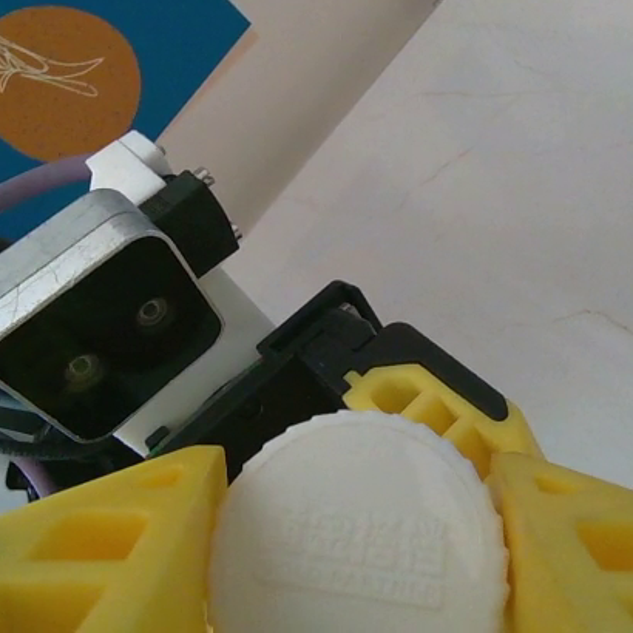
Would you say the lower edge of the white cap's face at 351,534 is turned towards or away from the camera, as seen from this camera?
towards
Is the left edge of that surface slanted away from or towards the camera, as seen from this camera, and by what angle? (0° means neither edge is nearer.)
away by 7 deg
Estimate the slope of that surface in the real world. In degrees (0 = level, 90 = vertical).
29 deg
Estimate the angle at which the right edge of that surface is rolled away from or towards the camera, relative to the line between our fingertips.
towards by 7 deg
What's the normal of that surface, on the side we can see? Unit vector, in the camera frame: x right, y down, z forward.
x=-0.17, y=-0.46, z=-0.87
